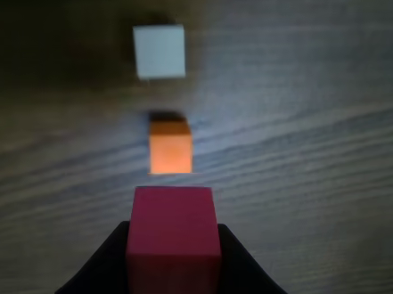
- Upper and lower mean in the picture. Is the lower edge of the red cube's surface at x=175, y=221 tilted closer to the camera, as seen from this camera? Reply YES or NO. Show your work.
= Normal (right, down, forward): (0.12, -0.75, -0.65)
Result: YES
